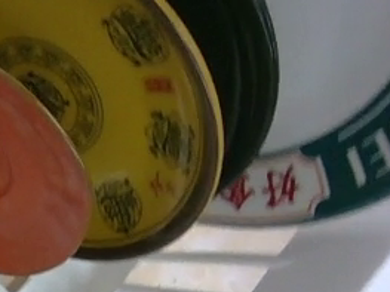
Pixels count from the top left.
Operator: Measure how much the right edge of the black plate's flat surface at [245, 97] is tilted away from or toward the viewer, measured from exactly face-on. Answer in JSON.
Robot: {"direction": "toward", "degrees": 10}
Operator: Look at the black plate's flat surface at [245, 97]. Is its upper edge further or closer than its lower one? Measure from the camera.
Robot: closer
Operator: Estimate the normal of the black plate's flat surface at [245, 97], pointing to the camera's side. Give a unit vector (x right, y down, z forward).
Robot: x=-0.19, y=0.60, z=-0.78
